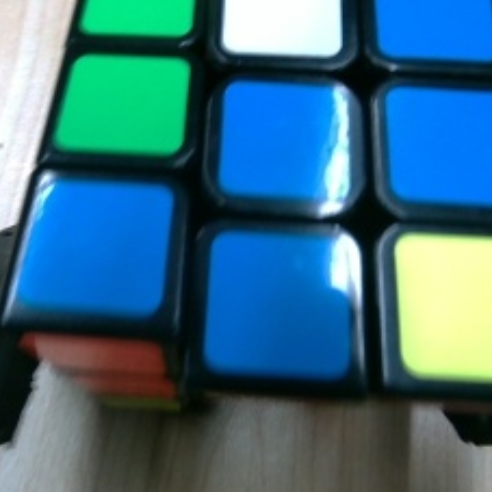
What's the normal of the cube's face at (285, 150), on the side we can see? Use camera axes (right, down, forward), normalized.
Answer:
(0.08, -0.35, -0.94)
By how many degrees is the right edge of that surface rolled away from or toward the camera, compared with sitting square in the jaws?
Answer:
Toward the camera by 2 degrees
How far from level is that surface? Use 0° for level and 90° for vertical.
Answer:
1 degree
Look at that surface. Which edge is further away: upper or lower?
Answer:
The upper edge
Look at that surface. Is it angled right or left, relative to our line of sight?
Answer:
Right
